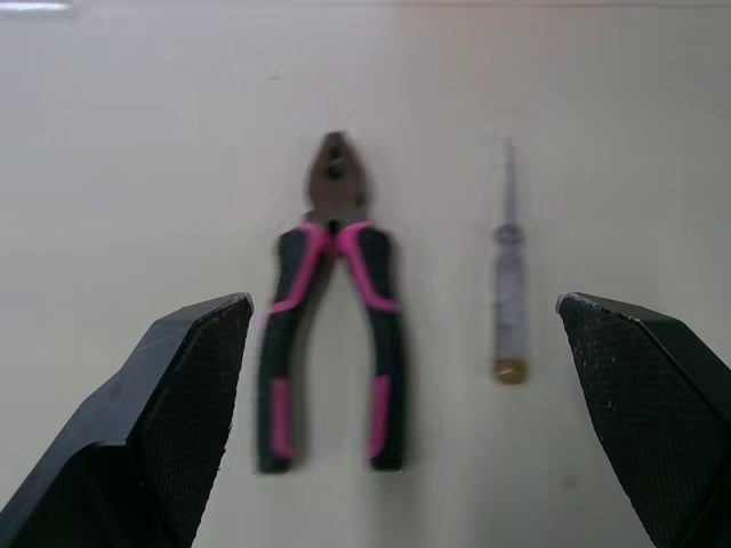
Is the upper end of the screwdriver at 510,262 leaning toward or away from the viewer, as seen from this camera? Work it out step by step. Ends: upper 509,139; lower 510,383
Axis, lower to upper (right, down, forward): x=0.17, y=-0.83, z=0.53
Result: Away
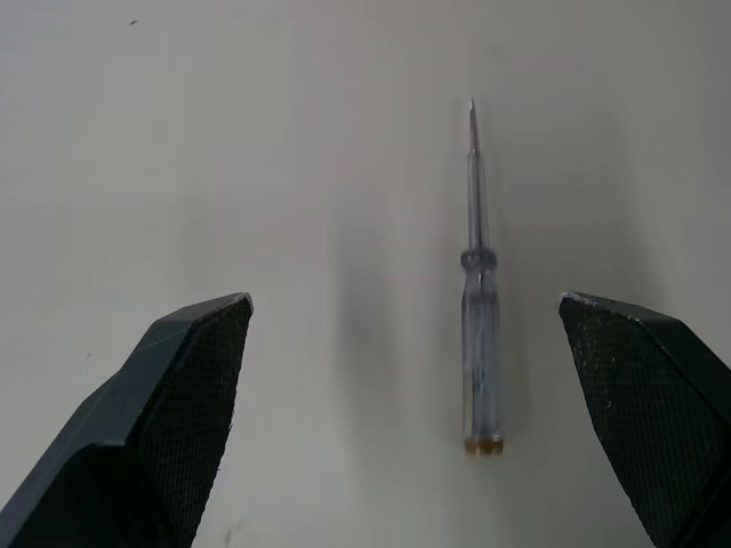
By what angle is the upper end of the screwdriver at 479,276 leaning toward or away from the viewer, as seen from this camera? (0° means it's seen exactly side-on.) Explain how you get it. Ends: upper 470,100; lower 485,454
Axis, lower to upper (right, down, forward): x=0.03, y=-0.96, z=0.29
Result: 19° away
